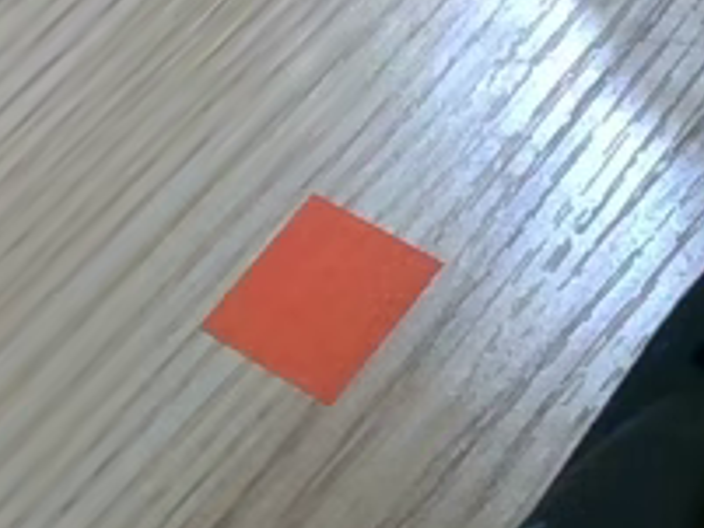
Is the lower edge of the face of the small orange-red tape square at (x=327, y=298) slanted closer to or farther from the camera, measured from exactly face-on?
Closer.

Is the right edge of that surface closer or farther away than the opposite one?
Closer.

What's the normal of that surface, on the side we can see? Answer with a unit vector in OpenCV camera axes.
(-0.36, -0.40, -0.84)

